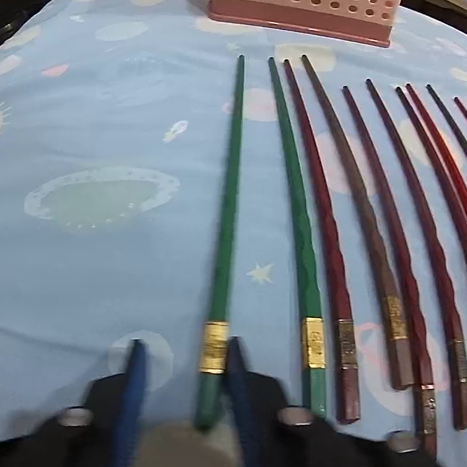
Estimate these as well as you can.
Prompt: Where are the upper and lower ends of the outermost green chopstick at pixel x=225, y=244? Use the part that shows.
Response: x=240, y=56 and x=202, y=433

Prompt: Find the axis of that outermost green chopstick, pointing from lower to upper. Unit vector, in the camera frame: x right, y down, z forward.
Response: (0.07, -0.82, 0.56)

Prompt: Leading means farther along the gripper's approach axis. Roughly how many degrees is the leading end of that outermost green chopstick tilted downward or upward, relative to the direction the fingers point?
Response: 45 degrees up

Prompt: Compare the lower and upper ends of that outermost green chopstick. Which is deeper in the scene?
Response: upper

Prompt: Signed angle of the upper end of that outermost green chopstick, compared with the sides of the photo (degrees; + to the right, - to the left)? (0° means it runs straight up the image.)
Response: 6

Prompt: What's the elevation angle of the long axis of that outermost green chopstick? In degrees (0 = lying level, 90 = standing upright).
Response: 0 degrees

